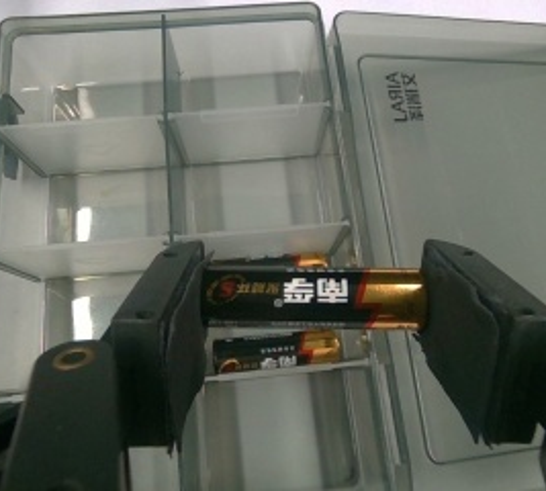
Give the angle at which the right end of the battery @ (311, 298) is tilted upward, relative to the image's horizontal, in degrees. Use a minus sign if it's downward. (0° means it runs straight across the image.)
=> -2
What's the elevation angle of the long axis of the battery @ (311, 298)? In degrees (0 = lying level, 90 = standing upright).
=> 1°
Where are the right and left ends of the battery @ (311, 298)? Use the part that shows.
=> (424, 302) and (202, 294)
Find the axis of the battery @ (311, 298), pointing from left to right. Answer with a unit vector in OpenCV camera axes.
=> [1.00, 0.04, -0.01]
